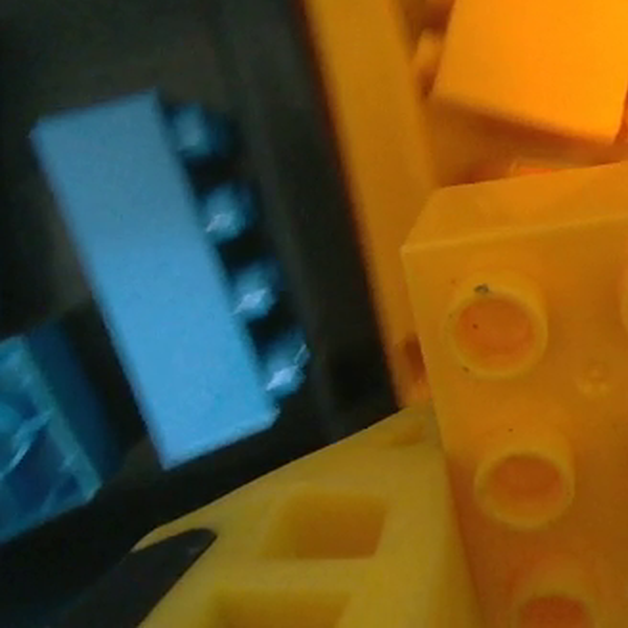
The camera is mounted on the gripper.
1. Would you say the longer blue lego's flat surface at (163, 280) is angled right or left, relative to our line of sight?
Left.
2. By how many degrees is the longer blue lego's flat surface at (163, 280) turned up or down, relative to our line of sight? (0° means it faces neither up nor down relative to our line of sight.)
Down by 9 deg.
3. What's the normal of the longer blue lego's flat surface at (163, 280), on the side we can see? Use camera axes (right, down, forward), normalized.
(-0.08, 0.19, -0.98)
